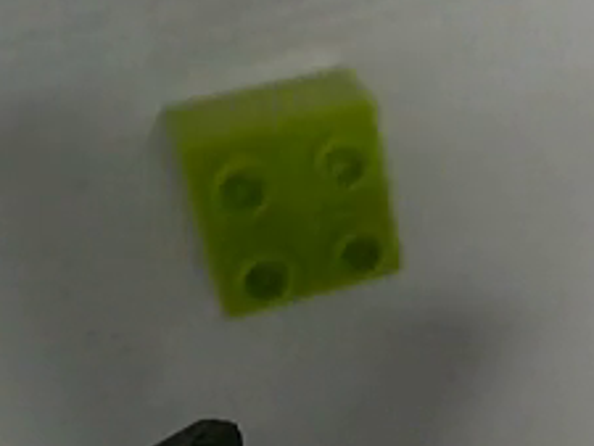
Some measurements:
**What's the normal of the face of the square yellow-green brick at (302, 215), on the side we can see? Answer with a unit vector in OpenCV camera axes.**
(0.20, 0.37, -0.91)

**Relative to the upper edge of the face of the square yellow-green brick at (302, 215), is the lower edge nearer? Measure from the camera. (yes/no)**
no

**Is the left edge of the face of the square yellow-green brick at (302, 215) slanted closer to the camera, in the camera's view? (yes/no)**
yes

